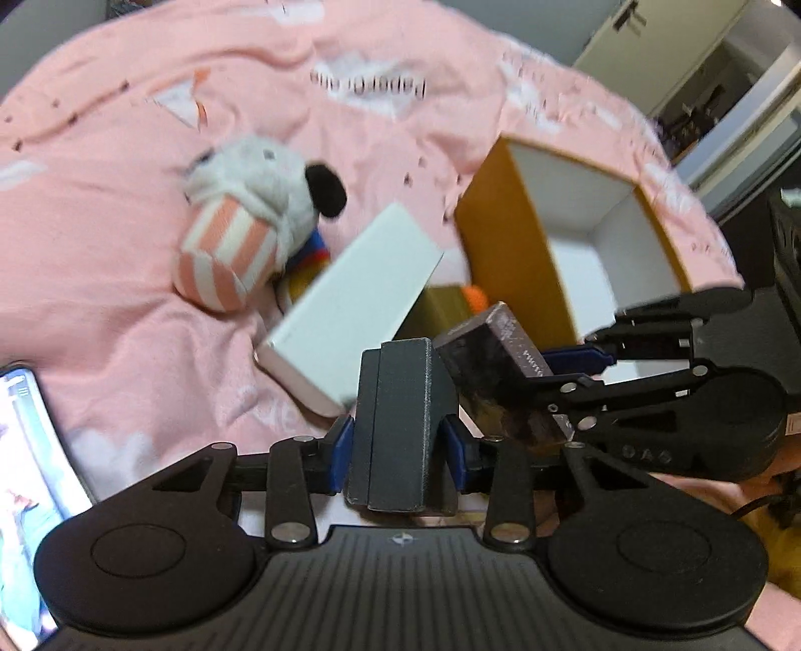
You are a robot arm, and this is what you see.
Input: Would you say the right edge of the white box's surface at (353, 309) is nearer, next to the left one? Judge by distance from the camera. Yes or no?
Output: no
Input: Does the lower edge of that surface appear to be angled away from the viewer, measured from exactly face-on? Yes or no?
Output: no
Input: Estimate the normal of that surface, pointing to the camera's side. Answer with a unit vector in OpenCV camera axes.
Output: x=0.59, y=-0.25, z=-0.77
